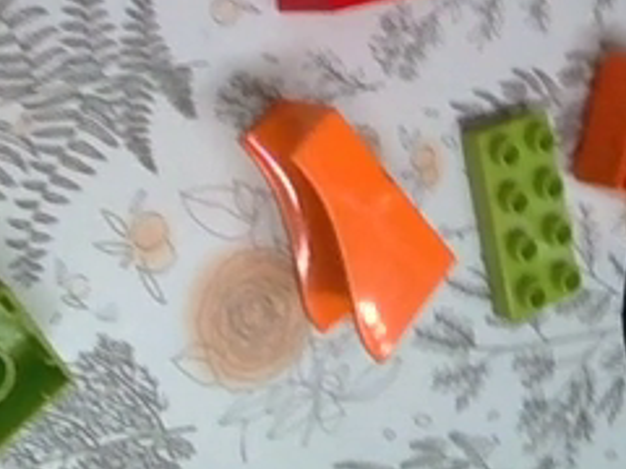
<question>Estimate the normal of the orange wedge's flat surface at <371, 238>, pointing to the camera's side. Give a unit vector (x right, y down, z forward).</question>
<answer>(0.52, 0.19, -0.84)</answer>
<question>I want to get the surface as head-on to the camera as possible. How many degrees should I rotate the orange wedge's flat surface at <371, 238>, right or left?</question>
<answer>turn it left by 35 degrees</answer>
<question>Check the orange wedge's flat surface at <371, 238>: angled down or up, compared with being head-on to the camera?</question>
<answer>down</answer>
